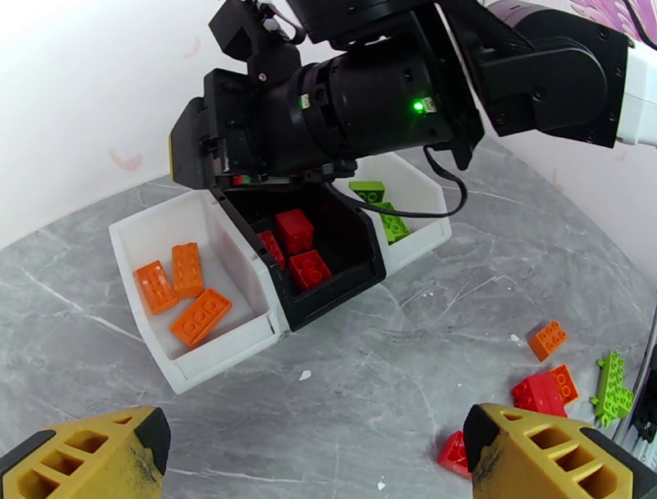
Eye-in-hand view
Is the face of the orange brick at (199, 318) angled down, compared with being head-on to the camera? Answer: No.
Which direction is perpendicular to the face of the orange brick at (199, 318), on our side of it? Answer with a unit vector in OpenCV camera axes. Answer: [0.11, -0.63, -0.77]
